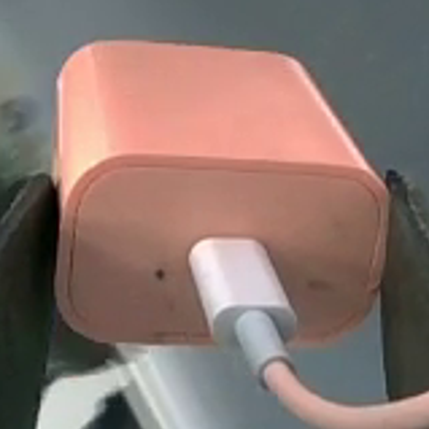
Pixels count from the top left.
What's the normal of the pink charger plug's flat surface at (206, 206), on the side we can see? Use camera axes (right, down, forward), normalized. x=0.14, y=0.41, z=-0.90
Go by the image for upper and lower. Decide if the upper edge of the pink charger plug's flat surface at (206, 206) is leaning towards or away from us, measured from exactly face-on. Towards
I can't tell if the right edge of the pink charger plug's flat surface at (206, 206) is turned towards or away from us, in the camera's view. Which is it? Away
